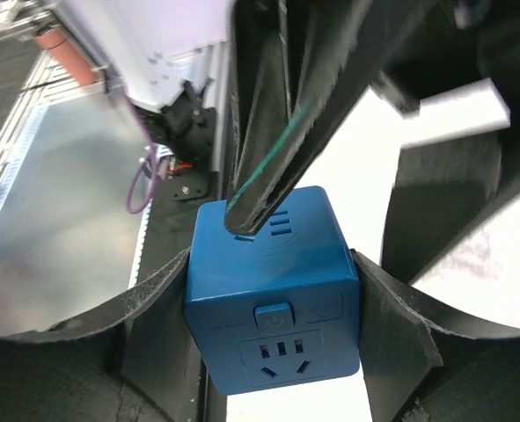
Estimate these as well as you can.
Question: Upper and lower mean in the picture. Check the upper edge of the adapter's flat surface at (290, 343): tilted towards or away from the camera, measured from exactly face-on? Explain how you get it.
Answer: Normal (right, down, forward): x=0.03, y=0.48, z=-0.87
Result: Towards the camera

